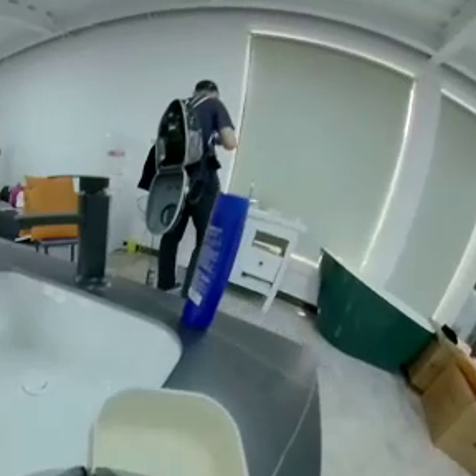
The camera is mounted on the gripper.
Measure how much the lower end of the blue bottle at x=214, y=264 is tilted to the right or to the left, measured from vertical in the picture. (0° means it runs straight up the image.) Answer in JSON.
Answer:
{"direction": "left", "degrees": 18}
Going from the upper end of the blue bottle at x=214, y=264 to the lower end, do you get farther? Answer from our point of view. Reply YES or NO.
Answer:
YES
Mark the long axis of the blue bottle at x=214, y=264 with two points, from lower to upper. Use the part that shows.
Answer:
x=192, y=328 and x=235, y=195
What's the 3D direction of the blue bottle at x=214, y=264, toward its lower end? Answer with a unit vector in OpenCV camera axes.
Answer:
[-0.31, 0.94, 0.14]
